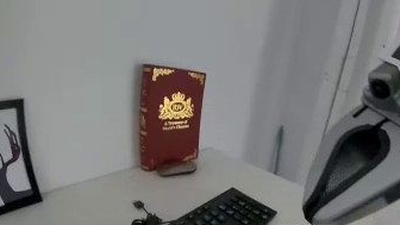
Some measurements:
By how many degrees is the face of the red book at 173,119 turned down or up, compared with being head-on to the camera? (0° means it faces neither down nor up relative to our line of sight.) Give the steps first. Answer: Normal (right, down, forward): (0.57, 0.19, -0.80)
Result: Down by 14 degrees.
